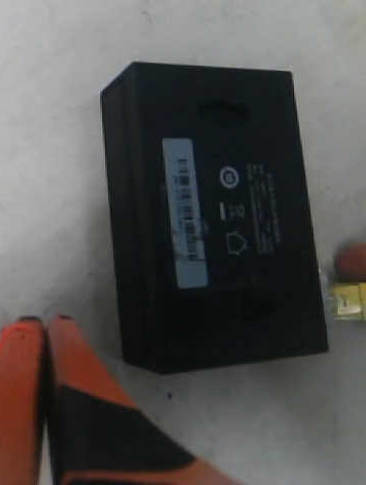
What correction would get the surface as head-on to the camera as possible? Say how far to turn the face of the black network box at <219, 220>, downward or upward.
Turn it downward by 8°.
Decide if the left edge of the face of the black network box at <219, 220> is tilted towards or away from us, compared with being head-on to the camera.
Towards us.
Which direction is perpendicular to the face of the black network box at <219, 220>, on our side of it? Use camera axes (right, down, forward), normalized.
[0.52, -0.08, -0.85]
